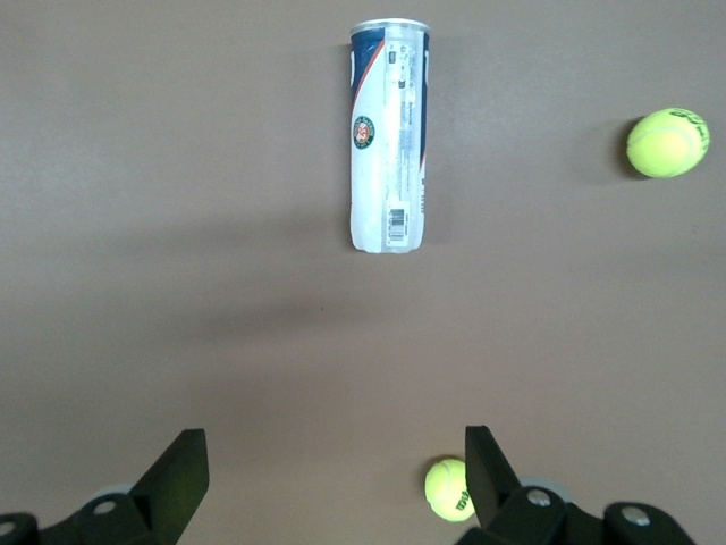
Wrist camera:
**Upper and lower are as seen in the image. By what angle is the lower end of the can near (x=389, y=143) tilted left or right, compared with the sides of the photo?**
1° left

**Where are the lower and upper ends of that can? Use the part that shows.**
(x=387, y=253) and (x=392, y=18)

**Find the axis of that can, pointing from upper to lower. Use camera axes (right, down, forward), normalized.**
x=-0.01, y=0.97, z=0.24

